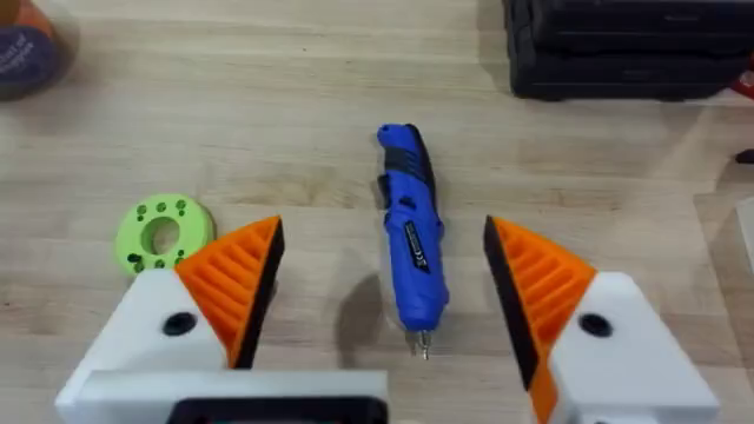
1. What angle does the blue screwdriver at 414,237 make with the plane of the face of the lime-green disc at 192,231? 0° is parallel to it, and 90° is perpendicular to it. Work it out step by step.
Ends: upper 403,122; lower 426,358
Axis, lower to upper (right, down, forward): (-0.06, -0.94, 0.34)
Other normal: (-0.02, -0.30, -0.95)
Result: 2°
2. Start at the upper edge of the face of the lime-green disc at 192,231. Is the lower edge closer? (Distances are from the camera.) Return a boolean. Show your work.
Normal (right, down, forward): (-0.02, -0.30, -0.95)
Result: true
